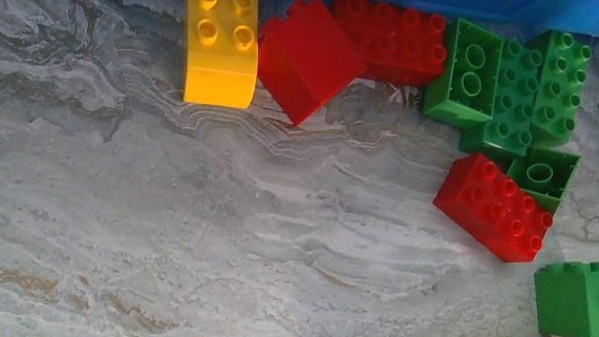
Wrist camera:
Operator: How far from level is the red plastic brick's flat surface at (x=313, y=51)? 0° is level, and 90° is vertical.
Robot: 3°
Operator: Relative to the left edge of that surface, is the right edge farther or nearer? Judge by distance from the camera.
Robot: Farther
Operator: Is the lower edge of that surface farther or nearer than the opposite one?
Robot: Nearer
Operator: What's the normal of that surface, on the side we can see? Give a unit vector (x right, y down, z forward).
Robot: (0.32, -0.23, -0.92)
